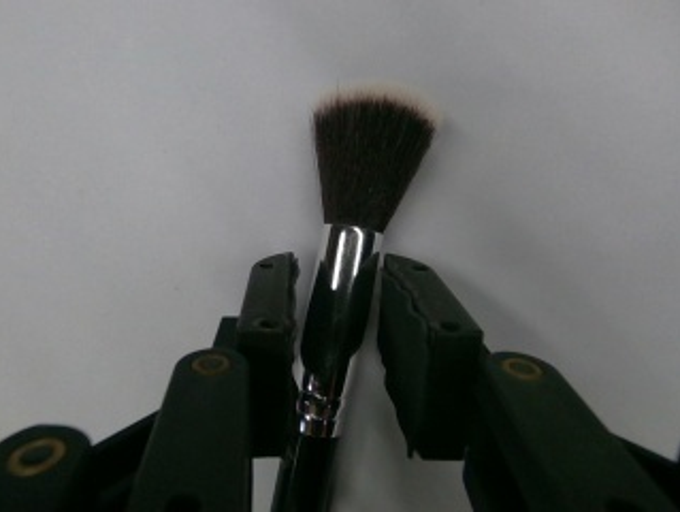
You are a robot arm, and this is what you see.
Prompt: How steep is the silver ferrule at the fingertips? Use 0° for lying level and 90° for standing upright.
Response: 3°

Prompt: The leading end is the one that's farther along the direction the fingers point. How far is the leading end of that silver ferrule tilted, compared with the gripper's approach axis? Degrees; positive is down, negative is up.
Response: -72

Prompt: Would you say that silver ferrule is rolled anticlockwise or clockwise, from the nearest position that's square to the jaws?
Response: clockwise

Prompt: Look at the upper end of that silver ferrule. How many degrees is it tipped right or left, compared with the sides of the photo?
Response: right by 10°

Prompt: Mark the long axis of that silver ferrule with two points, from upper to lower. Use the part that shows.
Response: (351, 226) and (313, 436)

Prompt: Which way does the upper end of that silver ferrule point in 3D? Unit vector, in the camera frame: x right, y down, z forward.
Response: (0.18, -0.98, 0.02)

